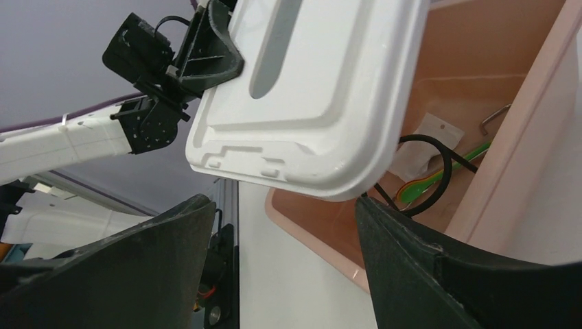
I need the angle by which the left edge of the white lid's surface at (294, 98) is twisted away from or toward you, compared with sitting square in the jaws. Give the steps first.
Normal (right, down, forward): x=-0.71, y=-0.29, z=-0.65
Line between the fingertips: x=1.00, y=0.01, z=0.01
Result: away by 46 degrees
